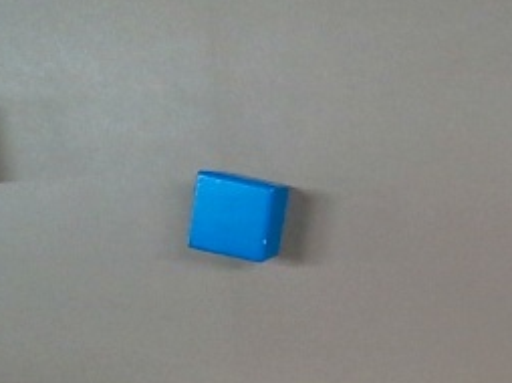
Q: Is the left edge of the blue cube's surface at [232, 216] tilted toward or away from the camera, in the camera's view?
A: Away.
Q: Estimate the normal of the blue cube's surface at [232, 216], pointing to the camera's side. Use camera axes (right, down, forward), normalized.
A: [-0.29, 0.02, -0.96]
